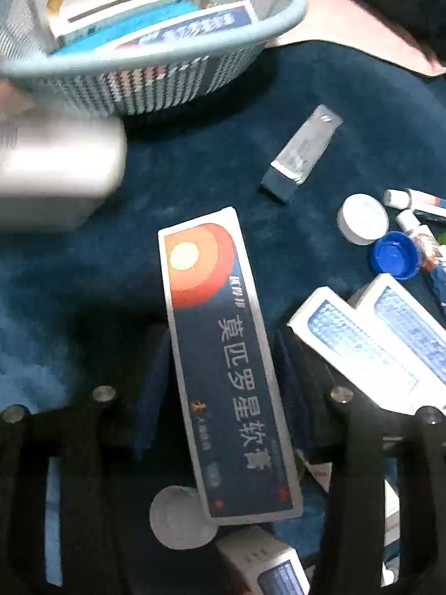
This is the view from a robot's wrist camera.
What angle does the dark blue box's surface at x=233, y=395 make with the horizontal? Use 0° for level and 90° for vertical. 21°.
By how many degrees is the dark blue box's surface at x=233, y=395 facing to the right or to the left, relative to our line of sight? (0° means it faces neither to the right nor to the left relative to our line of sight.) Left by 12°.
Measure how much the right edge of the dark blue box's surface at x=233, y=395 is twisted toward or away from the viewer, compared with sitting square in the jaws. Toward by 15°.
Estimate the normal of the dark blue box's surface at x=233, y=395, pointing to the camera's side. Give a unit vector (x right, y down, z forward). [-0.24, -0.34, -0.91]
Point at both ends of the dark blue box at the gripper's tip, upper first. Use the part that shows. x=194, y=213 and x=255, y=527
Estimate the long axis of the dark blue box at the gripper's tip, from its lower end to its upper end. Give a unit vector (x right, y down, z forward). [-0.19, -0.91, 0.38]
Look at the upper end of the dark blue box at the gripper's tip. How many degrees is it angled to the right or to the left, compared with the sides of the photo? Left by 11°.
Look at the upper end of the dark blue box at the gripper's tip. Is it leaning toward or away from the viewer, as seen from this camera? Away.
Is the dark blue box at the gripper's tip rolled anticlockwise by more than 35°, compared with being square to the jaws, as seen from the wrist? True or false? False.
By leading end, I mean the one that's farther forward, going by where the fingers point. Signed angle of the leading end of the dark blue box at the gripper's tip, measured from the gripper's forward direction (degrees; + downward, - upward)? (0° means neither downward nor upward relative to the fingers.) -46
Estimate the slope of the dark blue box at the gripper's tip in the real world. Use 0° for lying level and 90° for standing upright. 11°.
